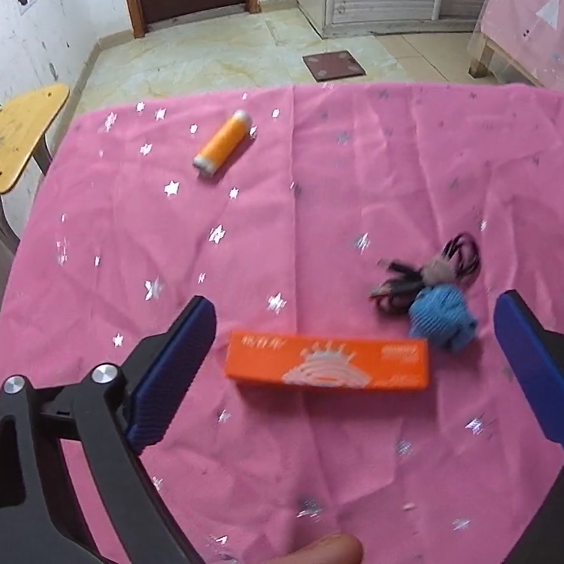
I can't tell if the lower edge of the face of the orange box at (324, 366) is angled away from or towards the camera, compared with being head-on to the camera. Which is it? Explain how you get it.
Normal (right, down, forward): [-0.10, -0.44, -0.89]
Result: towards
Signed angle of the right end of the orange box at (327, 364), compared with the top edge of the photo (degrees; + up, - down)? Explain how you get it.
Ends: right (429, 364); left (225, 354)
Result: -3
